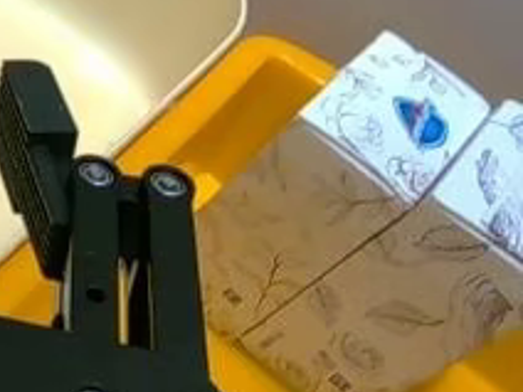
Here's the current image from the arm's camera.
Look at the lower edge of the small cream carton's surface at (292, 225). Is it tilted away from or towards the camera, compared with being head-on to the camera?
Away.
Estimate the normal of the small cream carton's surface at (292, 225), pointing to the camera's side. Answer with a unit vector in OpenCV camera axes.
x=-0.44, y=0.55, z=-0.71
